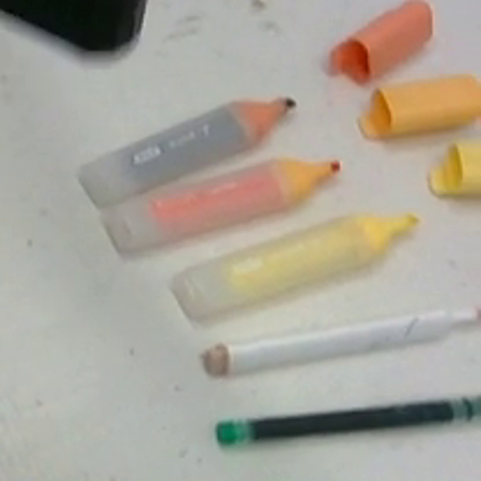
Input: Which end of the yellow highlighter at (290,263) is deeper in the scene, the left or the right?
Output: the right end
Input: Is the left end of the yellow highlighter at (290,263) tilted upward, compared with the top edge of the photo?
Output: no
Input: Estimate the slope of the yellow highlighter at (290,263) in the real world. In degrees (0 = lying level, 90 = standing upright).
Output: 1 deg
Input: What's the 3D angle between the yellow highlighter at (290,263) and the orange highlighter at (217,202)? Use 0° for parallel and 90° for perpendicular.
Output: 4 deg
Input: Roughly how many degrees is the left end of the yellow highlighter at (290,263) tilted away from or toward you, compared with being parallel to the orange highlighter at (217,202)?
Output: 2 deg toward me
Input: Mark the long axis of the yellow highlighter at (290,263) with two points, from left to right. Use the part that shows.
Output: (178,303) and (417,217)
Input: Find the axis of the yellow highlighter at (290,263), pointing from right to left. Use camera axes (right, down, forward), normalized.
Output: (-0.85, 0.33, -0.41)
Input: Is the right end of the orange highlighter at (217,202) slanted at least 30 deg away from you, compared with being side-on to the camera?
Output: no
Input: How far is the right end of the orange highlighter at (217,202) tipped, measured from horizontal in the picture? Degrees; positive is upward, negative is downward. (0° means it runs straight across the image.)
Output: 17
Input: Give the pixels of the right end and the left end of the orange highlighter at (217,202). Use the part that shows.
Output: (339,164) and (107,236)
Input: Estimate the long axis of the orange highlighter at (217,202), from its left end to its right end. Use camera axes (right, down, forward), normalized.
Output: (0.88, -0.28, 0.37)
